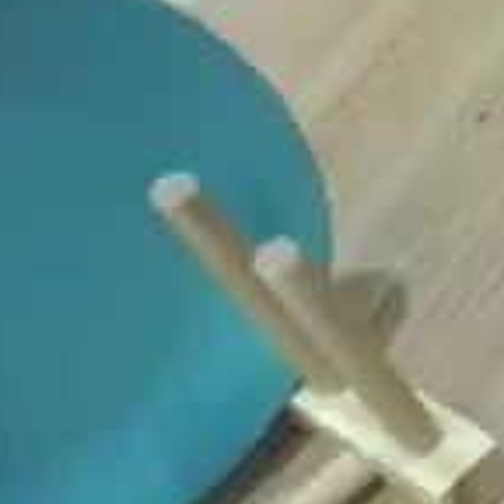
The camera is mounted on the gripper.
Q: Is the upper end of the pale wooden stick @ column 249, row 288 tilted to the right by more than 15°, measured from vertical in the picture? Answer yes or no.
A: no
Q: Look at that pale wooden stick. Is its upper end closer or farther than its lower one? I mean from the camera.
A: closer
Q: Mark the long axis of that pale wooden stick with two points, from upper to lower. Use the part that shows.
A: column 160, row 179 and column 332, row 390
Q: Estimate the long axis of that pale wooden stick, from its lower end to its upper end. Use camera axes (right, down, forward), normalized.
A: x=-0.45, y=-0.68, z=-0.58
